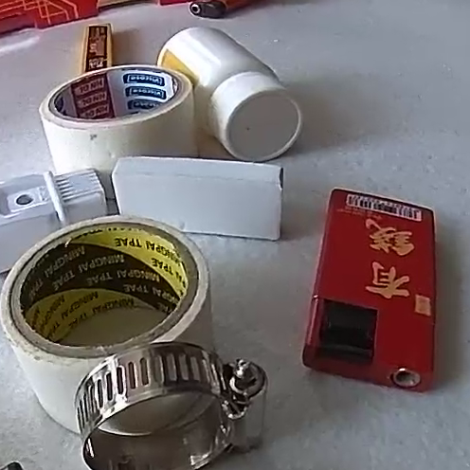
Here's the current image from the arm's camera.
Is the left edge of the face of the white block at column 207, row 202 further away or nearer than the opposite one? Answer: further away
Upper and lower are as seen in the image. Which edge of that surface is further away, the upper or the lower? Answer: lower
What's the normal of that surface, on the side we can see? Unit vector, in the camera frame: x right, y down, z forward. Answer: [-0.13, 0.61, -0.78]
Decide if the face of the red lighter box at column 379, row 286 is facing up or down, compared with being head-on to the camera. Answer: up
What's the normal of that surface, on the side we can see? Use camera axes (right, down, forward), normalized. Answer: [0.00, -0.75, -0.66]
